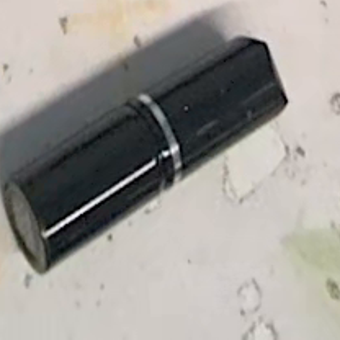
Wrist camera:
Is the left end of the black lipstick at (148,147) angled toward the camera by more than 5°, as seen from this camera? Yep.
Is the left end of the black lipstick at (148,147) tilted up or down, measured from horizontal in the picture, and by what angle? 34° down.
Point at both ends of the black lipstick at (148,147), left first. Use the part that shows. (14,236) and (276,61)
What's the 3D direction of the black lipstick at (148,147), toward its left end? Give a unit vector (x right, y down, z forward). [-0.82, 0.46, -0.34]
